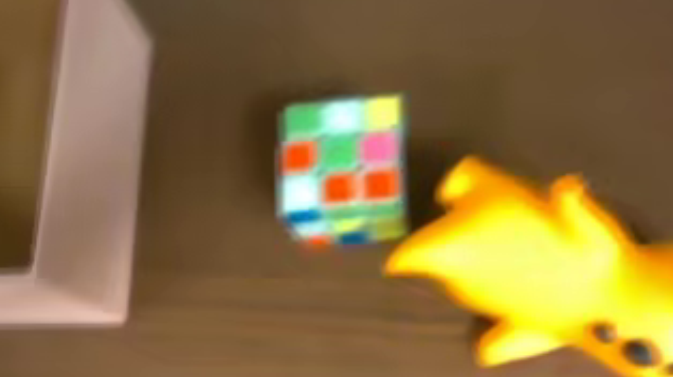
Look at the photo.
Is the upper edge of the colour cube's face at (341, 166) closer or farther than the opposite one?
farther
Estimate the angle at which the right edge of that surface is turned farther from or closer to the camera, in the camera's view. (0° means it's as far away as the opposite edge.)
8° closer to the camera
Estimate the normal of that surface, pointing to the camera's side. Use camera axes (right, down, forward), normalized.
x=-0.13, y=-0.35, z=-0.93
